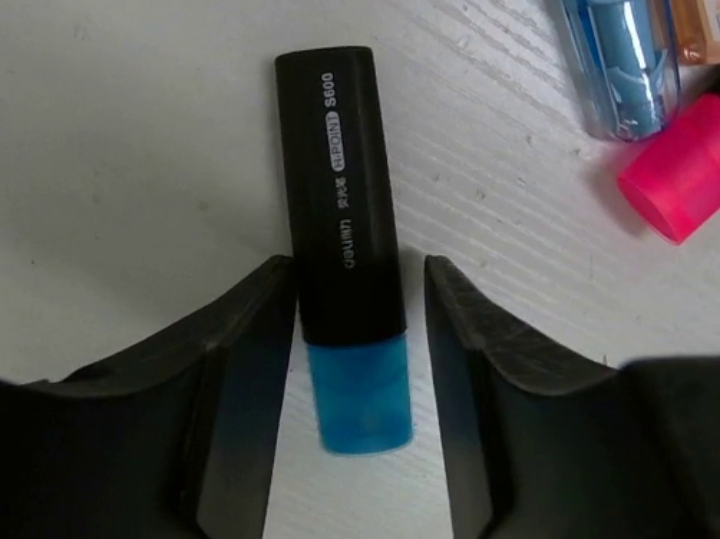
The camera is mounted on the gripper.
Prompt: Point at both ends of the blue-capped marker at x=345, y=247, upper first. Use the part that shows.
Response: x=325, y=49 and x=366, y=454

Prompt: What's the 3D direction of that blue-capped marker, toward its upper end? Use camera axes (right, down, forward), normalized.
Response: (-0.09, -0.96, -0.28)

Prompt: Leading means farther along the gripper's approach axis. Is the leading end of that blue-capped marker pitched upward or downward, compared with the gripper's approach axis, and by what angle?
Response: 49° up

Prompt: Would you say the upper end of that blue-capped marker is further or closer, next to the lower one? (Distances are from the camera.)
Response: closer

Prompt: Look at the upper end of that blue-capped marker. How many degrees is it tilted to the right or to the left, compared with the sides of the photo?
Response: 6° left

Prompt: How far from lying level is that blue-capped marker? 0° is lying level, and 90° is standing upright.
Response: 2°

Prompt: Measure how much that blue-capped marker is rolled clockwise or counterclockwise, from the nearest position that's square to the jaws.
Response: 6° CCW

